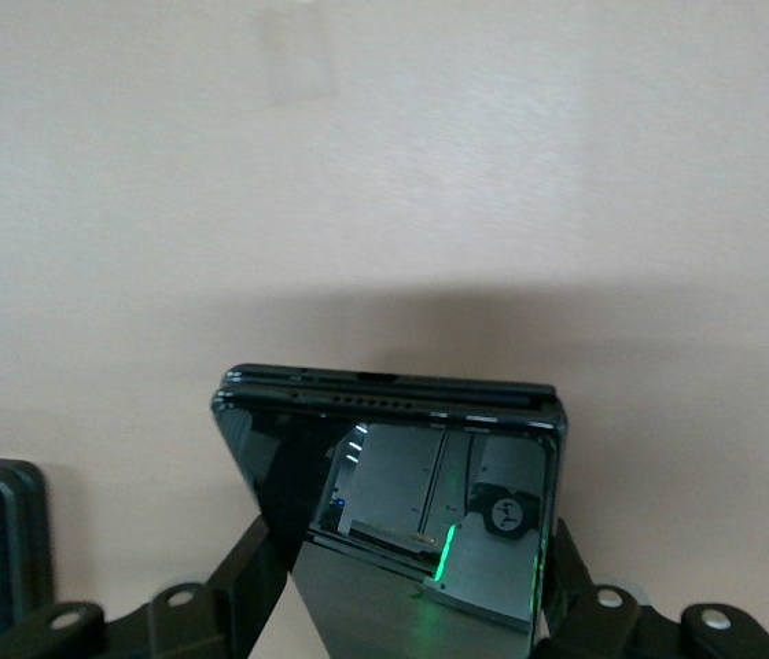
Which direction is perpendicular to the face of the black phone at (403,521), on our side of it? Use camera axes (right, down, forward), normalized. x=-0.24, y=0.55, z=-0.80
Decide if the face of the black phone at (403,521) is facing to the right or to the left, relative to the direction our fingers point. To the left.
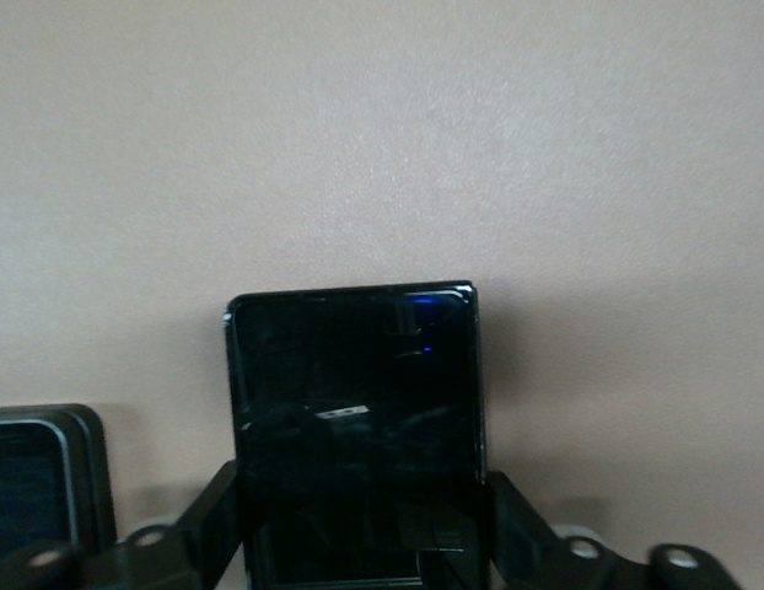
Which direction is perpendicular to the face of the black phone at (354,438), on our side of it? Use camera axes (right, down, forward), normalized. x=-0.07, y=0.06, z=-1.00
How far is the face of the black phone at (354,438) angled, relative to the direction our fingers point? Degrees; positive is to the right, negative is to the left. -2
